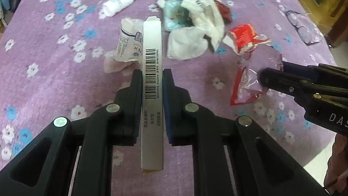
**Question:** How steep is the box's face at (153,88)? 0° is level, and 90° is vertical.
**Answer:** 17 degrees

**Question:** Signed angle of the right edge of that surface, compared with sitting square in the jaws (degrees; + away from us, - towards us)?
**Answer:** -6

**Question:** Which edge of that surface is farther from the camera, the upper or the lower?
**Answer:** the upper edge

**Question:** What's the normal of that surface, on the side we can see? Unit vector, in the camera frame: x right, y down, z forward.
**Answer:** (0.03, -0.13, -0.99)

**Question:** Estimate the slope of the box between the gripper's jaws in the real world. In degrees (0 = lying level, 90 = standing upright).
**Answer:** 12 degrees

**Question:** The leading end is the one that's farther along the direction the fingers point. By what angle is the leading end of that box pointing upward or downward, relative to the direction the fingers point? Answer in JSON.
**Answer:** {"direction": "up", "degrees": 45}

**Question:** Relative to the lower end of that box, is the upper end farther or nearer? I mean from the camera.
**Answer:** farther

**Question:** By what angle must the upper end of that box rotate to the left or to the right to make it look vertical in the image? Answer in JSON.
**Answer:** {"turn": "right", "degrees": 1}

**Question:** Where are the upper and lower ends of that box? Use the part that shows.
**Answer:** (151,16) and (153,174)

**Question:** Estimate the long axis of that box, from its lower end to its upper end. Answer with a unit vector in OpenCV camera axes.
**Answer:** (-0.05, -0.99, 0.12)

